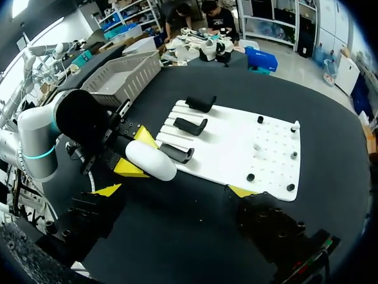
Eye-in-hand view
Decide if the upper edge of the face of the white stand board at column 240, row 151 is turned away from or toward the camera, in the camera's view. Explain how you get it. Normal (right, down, forward): x=-0.20, y=-0.48, z=-0.85
Result: away
